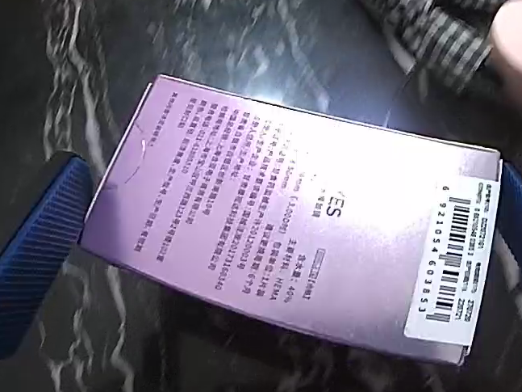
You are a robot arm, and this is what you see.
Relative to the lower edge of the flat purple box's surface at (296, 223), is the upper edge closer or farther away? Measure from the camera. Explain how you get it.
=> Normal (right, down, forward): [-0.14, -0.31, -0.94]
Result: farther away
